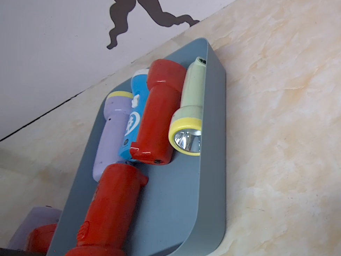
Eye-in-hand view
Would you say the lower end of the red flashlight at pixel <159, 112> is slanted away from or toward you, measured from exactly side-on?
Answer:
Toward
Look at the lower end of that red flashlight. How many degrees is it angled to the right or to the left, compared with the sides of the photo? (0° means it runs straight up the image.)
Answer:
14 deg left
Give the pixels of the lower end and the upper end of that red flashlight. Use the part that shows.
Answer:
<146, 163> and <172, 60>
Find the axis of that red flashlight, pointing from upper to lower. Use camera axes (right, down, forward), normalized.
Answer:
[-0.22, 0.89, -0.39]
